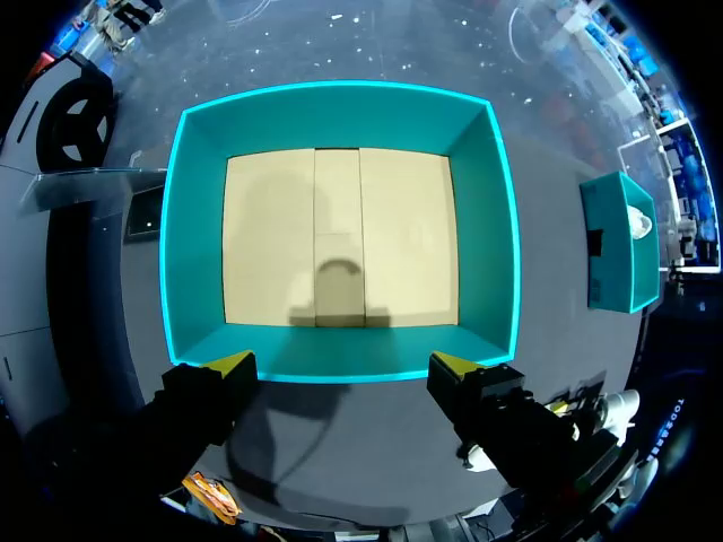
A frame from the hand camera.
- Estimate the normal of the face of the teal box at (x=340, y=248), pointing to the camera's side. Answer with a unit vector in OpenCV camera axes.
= x=0.07, y=0.02, z=-1.00
